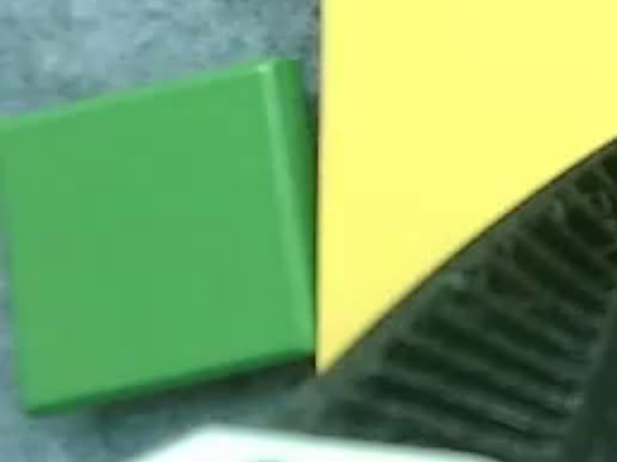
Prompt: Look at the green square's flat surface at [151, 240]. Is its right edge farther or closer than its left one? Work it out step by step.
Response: Normal (right, down, forward): [-0.42, 0.09, -0.90]
Result: closer

